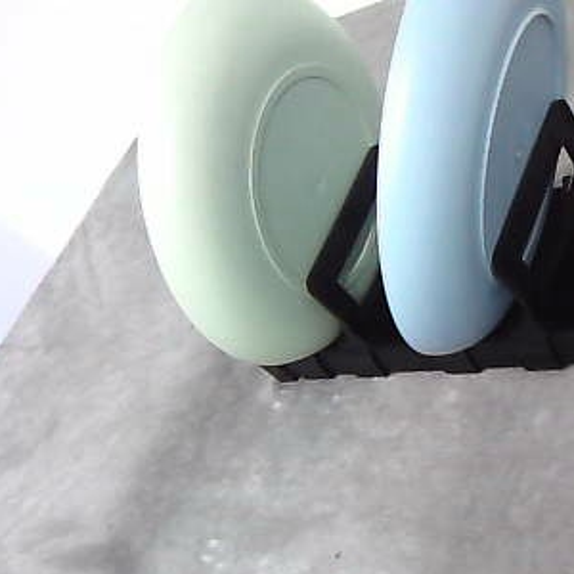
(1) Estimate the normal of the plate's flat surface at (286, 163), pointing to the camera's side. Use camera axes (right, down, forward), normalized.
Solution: [0.80, 0.11, -0.59]
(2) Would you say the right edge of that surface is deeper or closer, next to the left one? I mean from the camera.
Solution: Deeper.
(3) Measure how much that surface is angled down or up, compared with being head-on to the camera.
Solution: 5 deg down.
